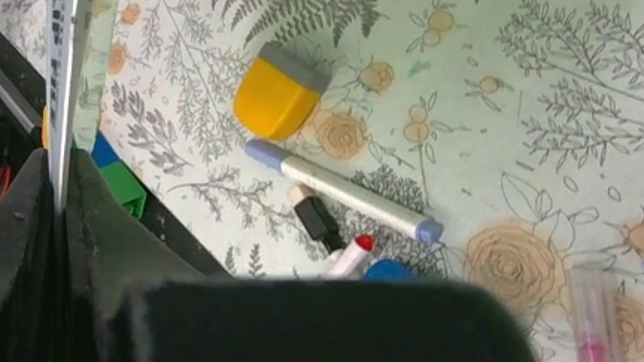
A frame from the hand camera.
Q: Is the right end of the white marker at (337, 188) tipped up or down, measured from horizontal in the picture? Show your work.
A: Ends: right (439, 238); left (247, 143)
Result: Down.
